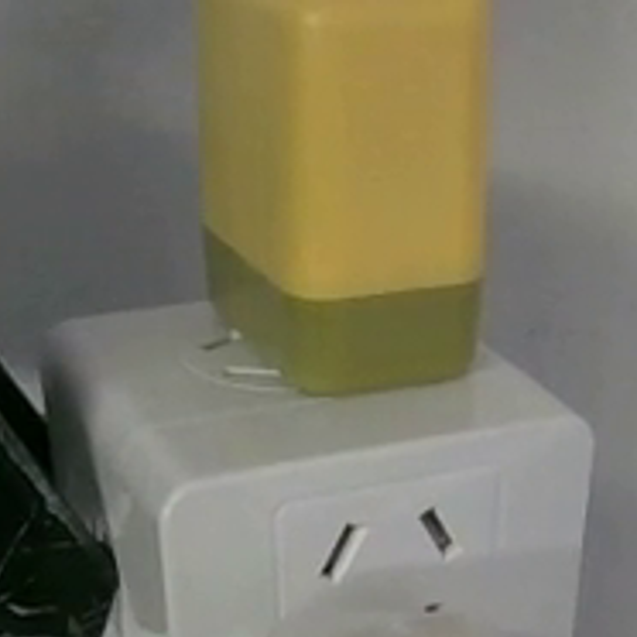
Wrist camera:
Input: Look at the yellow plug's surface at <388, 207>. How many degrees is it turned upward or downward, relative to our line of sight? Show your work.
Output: Normal (right, down, forward): x=0.25, y=0.35, z=-0.90
Result: down by 17 deg
